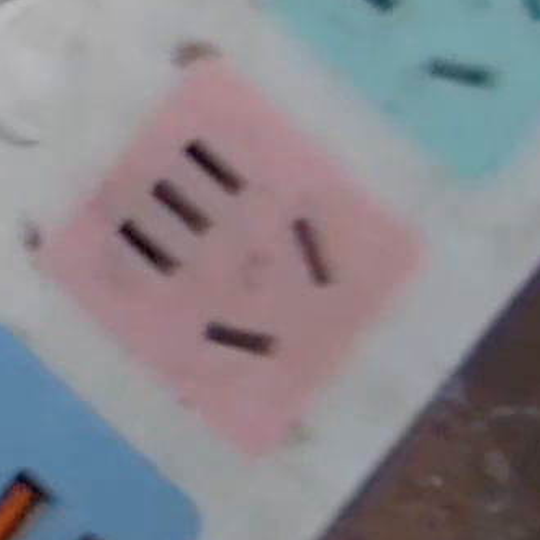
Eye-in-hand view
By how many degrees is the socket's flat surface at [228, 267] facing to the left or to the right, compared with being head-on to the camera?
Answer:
37 degrees right
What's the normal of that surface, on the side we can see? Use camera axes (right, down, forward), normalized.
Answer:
(0.62, 0.05, -0.78)
